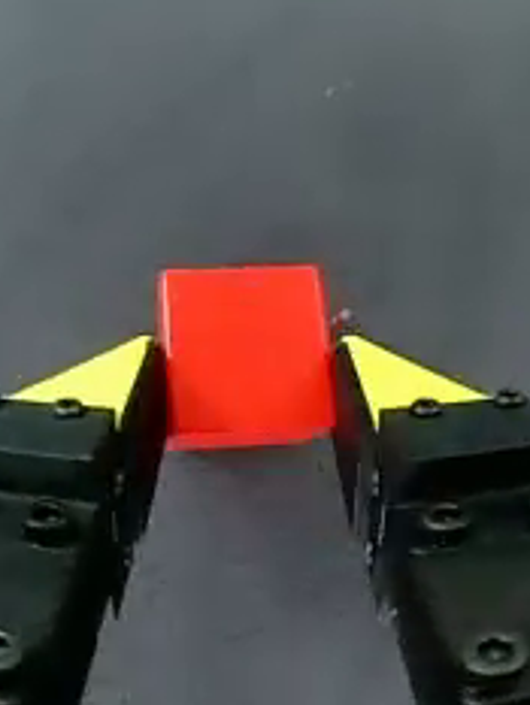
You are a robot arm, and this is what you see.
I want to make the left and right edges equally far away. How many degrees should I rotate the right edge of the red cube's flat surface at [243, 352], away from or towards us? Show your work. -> Normal (right, down, forward): [0.10, -0.28, -0.95]
Result: Turn it 4 degrees towards us
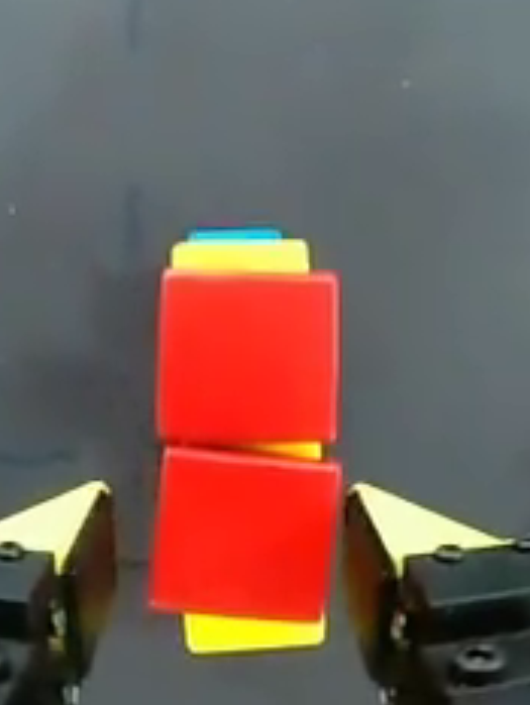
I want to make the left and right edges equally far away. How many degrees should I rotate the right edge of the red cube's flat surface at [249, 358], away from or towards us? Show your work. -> Normal (right, down, forward): [0.06, 0.01, -1.00]
Result: Turn it 2 degrees towards us
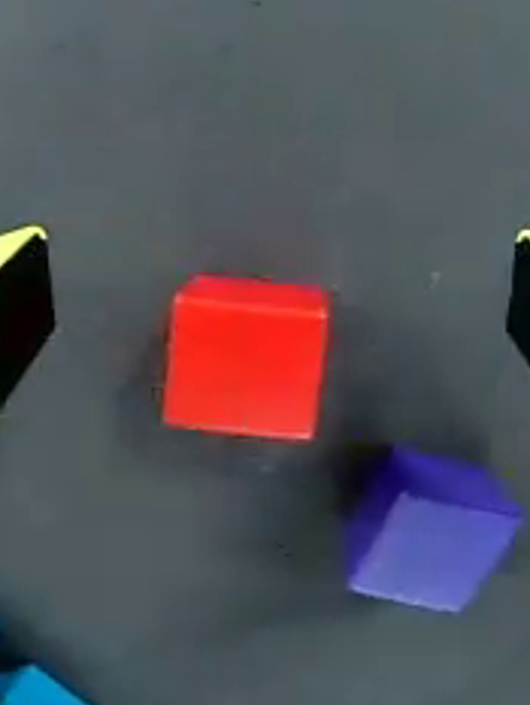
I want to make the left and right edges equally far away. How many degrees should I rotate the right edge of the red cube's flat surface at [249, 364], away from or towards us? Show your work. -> Normal (right, down, forward): [-0.05, 0.27, -0.96]
Result: Turn it 4 degrees away from us
